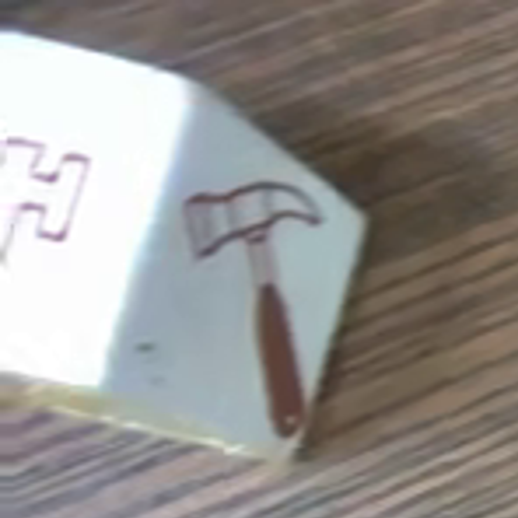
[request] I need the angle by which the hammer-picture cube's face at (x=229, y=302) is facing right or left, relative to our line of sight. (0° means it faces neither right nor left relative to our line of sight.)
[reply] right by 52 deg
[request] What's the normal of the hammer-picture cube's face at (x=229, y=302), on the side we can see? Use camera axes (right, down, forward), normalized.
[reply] (0.78, 0.14, -0.60)
